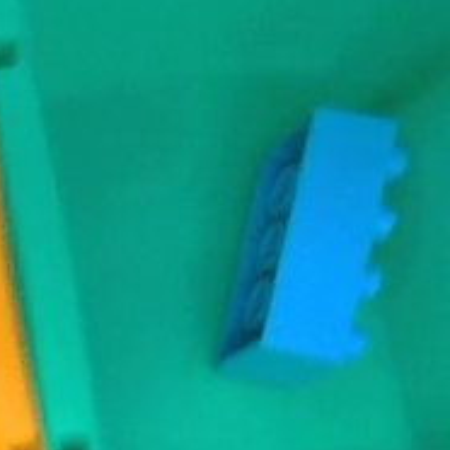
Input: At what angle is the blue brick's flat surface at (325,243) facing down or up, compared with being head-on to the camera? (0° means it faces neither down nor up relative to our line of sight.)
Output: 19° up
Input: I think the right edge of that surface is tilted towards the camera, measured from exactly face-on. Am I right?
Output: No
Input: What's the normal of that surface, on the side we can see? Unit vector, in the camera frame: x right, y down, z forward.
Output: (0.32, -0.32, -0.89)
